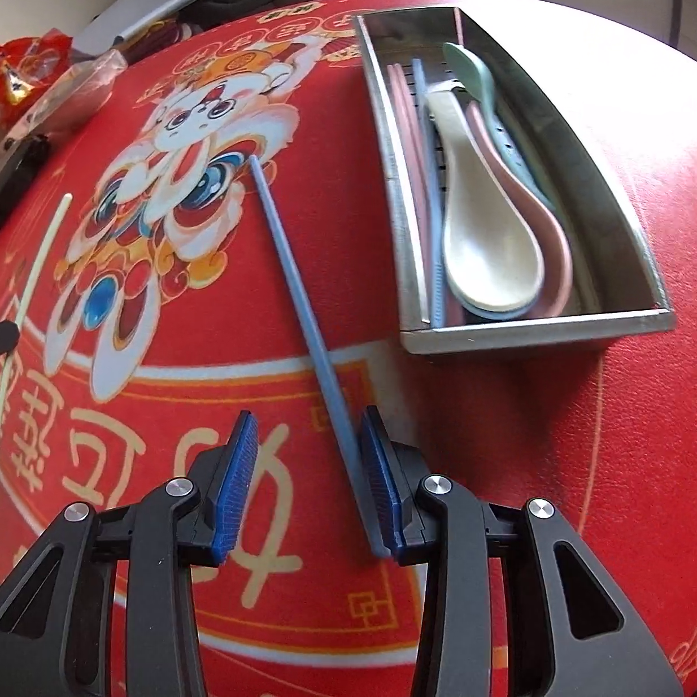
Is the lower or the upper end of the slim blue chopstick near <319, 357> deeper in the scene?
Upper.
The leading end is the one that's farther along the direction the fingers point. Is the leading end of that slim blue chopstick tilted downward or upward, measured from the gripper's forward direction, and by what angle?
49° up.
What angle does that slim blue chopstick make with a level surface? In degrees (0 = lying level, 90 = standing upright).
0°.
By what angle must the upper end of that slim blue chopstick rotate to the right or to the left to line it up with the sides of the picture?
Turn it 18° right.
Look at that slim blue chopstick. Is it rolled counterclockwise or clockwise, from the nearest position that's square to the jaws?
CCW.
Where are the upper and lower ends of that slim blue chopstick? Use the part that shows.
<252, 155> and <384, 558>
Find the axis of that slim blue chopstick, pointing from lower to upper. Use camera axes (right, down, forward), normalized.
(-0.32, -0.88, 0.36)
